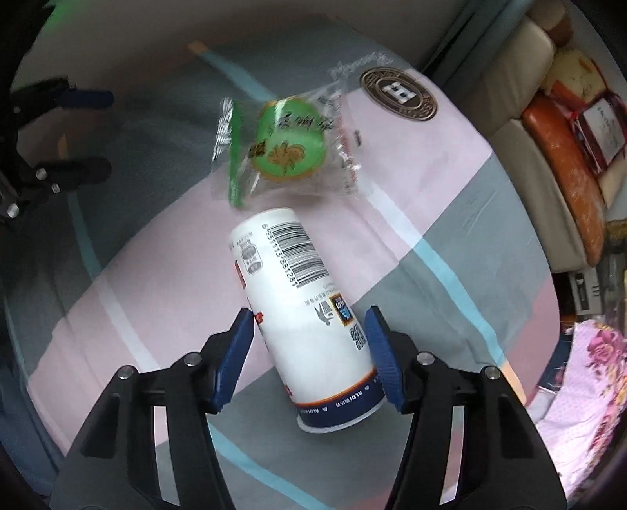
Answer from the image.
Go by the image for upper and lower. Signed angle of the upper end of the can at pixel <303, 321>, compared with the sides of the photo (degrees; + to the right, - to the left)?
-25
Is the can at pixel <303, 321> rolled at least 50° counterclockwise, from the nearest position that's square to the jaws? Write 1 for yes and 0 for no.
0
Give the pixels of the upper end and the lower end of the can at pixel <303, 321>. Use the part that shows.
<257, 214> and <354, 424>
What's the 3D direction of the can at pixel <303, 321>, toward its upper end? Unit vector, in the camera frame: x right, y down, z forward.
x=-0.42, y=-0.88, z=0.23
